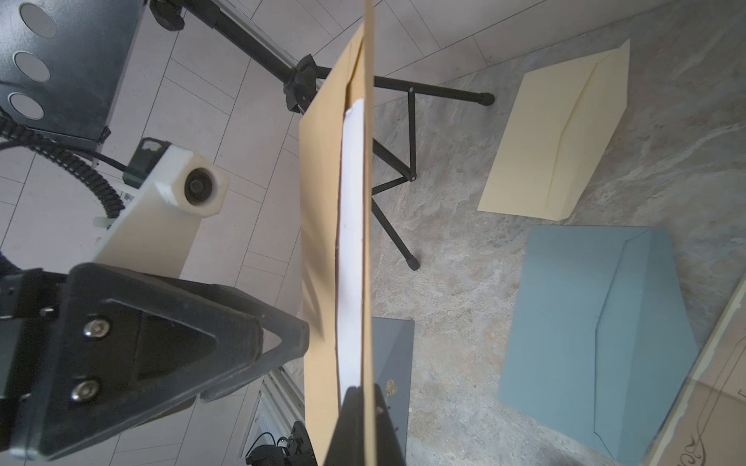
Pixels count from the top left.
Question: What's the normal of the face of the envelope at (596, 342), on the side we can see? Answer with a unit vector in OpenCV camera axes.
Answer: x=-0.70, y=-0.31, z=-0.65

